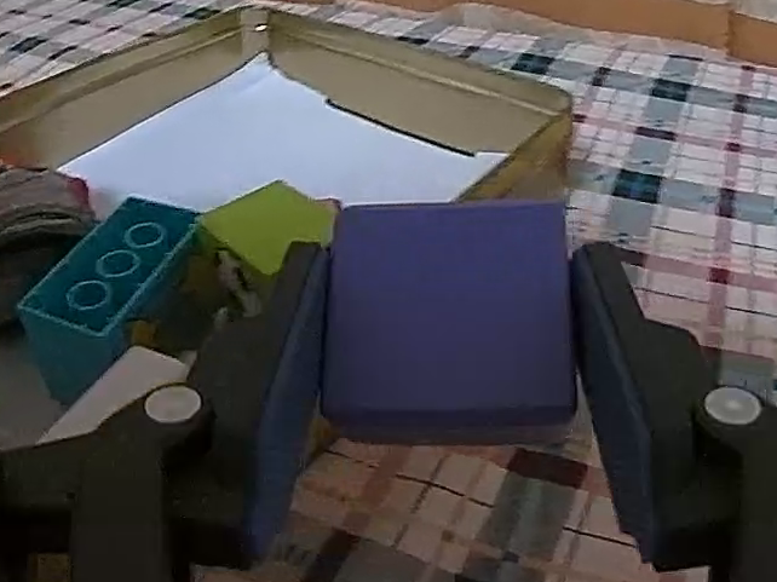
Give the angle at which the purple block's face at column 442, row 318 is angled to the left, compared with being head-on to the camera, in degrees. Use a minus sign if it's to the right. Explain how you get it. Normal (right, down, forward): [-0.13, -0.42, -0.90]
Result: 4
